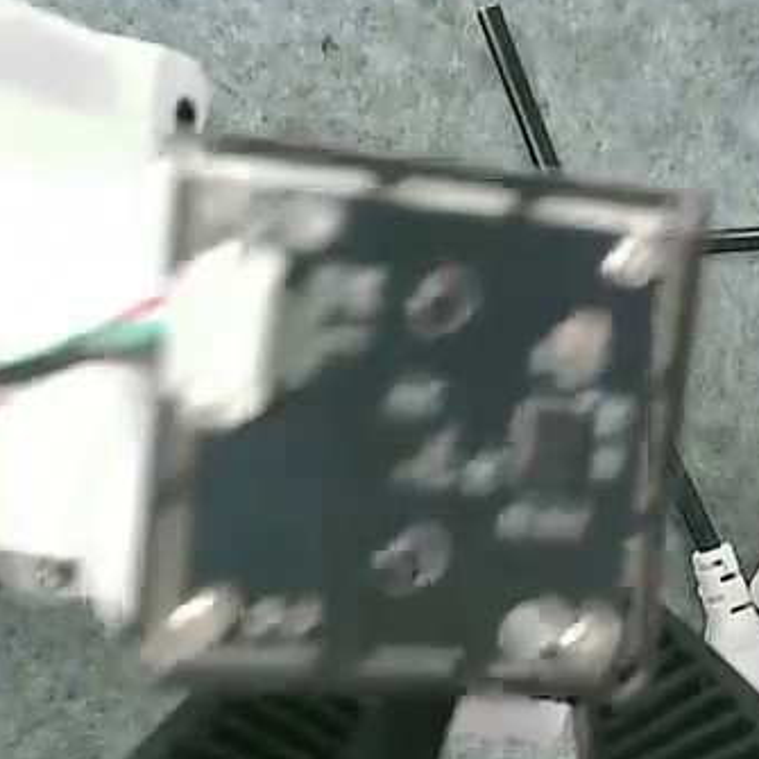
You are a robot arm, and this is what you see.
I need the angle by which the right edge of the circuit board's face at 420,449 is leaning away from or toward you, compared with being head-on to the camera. 3° toward
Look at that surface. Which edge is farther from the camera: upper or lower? lower
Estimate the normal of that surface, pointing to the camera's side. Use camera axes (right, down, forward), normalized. x=-0.09, y=0.10, z=-0.99
